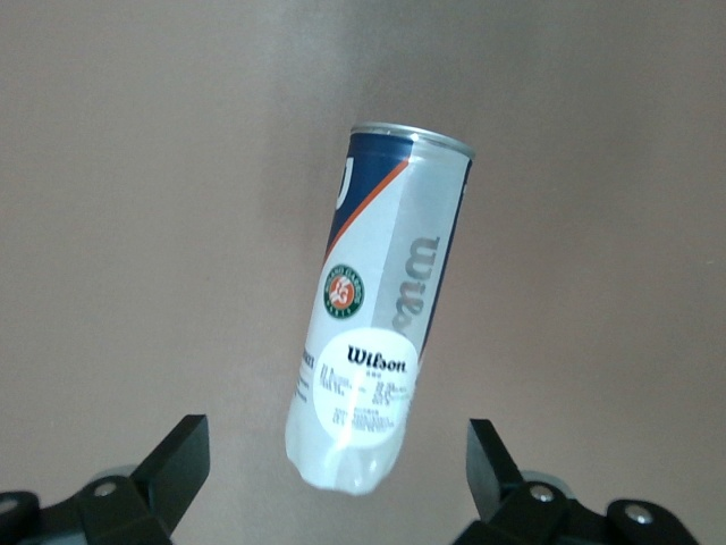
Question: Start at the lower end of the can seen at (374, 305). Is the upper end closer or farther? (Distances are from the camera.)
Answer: Closer

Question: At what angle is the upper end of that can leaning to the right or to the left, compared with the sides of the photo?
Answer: Right by 15°

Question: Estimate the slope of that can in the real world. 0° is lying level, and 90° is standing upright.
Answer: 1°

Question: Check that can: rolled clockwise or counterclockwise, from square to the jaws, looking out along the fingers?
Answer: CW

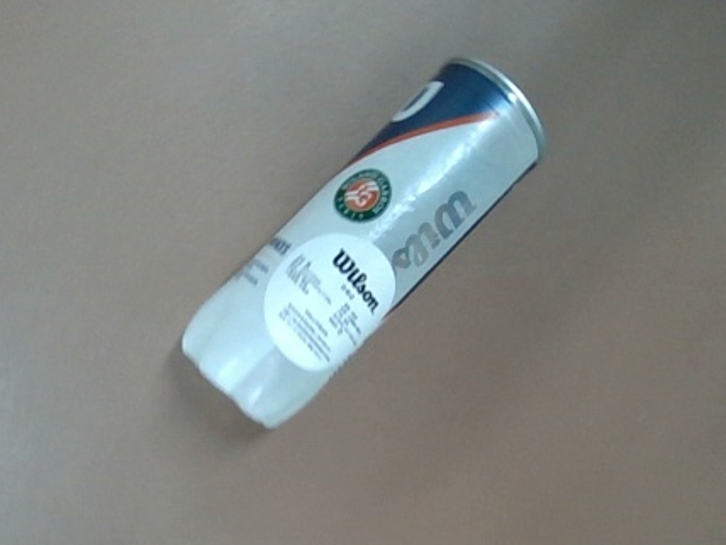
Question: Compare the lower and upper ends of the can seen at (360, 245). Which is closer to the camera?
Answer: Lower

